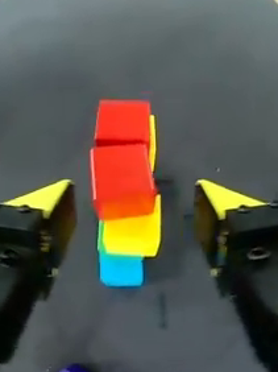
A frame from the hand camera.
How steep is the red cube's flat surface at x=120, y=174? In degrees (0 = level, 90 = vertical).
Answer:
4 degrees
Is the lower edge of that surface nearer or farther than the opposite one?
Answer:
nearer
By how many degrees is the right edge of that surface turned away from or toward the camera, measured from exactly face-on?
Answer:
toward the camera by 6 degrees
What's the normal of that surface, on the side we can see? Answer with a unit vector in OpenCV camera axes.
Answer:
[-0.04, -0.41, -0.91]
